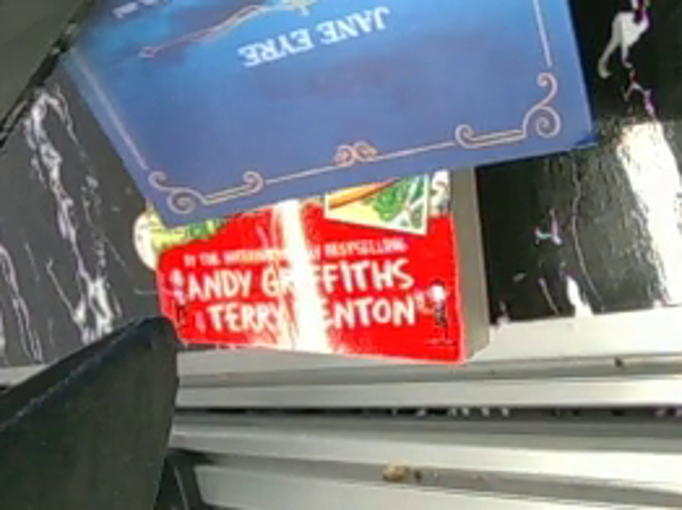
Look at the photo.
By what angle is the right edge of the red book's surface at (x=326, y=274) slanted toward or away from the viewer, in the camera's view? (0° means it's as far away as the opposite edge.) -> toward the viewer by 40°
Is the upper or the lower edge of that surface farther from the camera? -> the lower edge
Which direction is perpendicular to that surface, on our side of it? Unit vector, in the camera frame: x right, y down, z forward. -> (-0.61, 0.19, -0.77)
